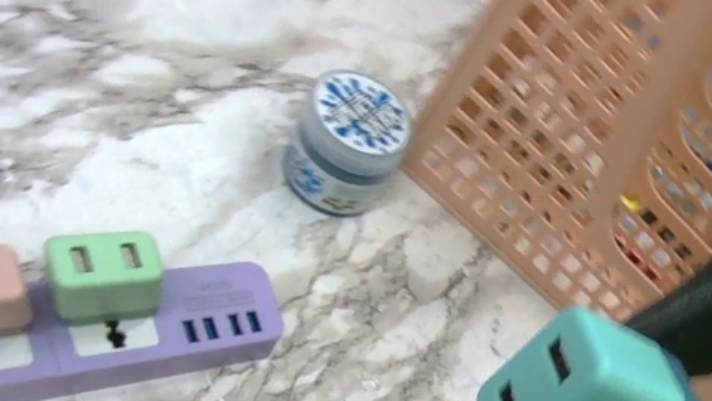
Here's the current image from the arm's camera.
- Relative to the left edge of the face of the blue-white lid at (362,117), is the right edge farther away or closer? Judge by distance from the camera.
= Farther away.
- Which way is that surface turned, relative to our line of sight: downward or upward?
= Upward.
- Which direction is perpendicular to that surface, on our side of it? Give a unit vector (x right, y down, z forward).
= (0.30, -0.52, -0.80)
